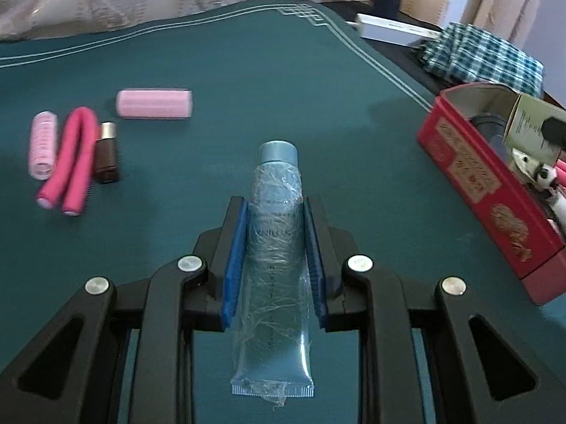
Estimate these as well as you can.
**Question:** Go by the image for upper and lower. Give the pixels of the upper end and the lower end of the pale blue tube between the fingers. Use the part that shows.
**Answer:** (279, 140) and (267, 407)

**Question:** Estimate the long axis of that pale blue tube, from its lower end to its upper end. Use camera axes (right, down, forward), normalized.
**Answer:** [0.02, -0.83, 0.56]

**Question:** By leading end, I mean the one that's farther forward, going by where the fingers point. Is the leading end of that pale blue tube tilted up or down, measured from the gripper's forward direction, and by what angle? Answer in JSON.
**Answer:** {"direction": "up", "degrees": 24}

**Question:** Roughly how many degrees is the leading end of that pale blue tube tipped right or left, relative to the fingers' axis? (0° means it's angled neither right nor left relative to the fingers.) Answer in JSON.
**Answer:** {"direction": "right", "degrees": 3}

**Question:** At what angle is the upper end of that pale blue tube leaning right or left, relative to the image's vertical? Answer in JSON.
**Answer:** {"direction": "right", "degrees": 2}

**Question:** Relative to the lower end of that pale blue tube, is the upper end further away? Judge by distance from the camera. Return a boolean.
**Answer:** true

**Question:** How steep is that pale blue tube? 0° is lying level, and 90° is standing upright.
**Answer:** 3 degrees

